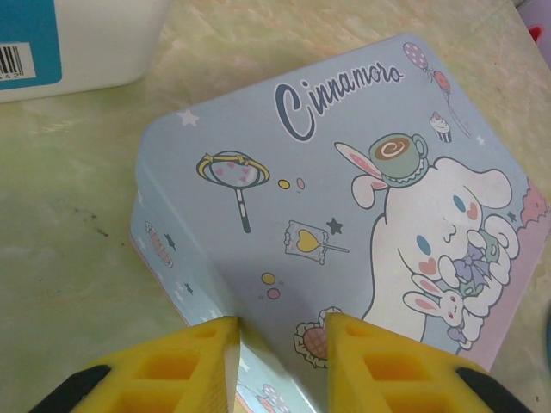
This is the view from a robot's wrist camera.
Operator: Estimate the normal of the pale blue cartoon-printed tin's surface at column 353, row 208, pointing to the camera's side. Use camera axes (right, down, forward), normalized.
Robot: x=0.42, y=-0.36, z=-0.83
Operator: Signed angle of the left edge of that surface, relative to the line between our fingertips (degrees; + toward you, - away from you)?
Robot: 26
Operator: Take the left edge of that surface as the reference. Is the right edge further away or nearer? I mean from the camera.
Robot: Further away.
